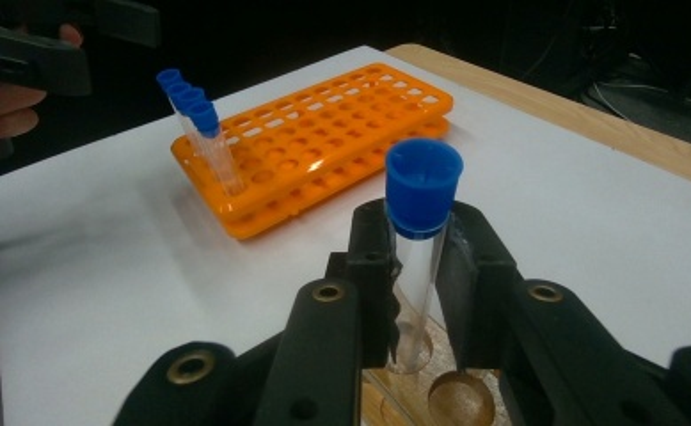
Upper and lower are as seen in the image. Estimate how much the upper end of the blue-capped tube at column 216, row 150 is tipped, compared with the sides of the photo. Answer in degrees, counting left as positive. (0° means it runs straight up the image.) 22
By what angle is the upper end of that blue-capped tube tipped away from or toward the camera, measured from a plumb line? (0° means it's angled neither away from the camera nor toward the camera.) Toward the camera by 6°.
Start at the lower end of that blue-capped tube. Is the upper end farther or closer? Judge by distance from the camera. Closer.
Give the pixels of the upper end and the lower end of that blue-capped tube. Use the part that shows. column 197, row 102 and column 235, row 195
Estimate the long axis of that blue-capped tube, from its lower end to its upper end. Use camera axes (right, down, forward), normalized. x=-0.07, y=-0.66, z=-0.75
